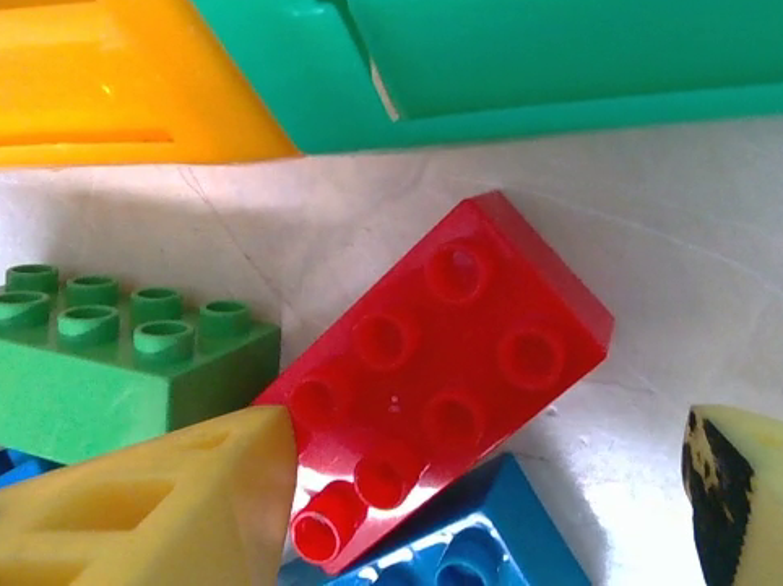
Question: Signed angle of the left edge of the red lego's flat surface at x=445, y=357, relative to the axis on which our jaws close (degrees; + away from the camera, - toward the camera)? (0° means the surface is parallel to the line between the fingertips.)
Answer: 15

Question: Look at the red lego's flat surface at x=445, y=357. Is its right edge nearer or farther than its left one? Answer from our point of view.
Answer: Nearer.

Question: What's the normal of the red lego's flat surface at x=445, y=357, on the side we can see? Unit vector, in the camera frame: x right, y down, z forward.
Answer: (-0.39, 0.21, -0.90)

